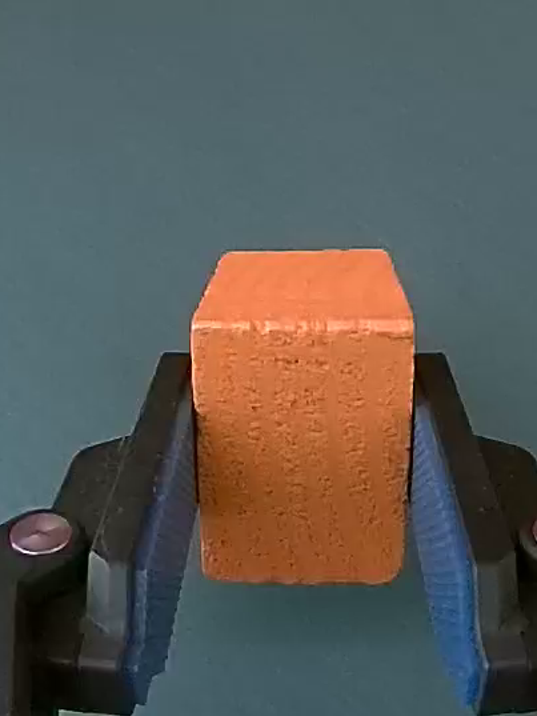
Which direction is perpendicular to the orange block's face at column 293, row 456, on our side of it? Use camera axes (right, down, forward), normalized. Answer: [-0.11, 0.37, -0.92]
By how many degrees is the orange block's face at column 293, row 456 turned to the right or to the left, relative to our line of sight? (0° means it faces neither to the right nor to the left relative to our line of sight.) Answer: 5° left
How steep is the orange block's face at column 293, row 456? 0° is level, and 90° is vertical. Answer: 54°
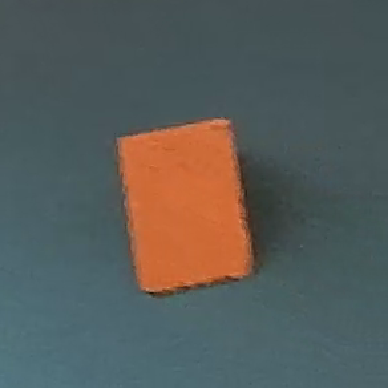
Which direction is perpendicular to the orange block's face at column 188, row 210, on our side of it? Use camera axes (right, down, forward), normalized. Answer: [-0.12, -0.10, -0.99]
